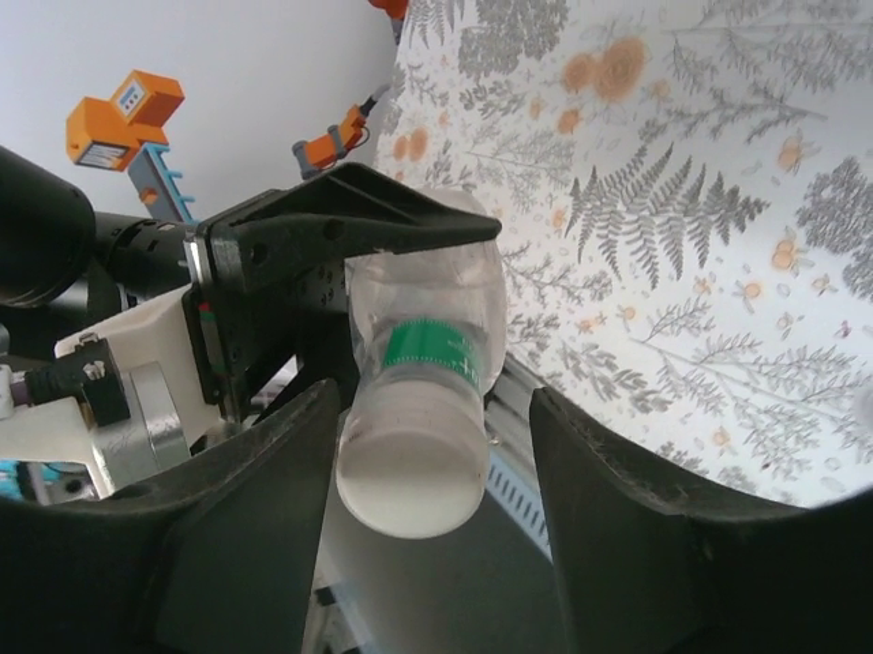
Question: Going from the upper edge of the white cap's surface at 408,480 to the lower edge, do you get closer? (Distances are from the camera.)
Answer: No.

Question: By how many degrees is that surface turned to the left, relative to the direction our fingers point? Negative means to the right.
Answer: 4

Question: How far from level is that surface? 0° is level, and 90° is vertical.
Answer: 55°.

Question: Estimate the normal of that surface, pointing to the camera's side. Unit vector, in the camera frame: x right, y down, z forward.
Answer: [-0.07, 0.41, -0.91]

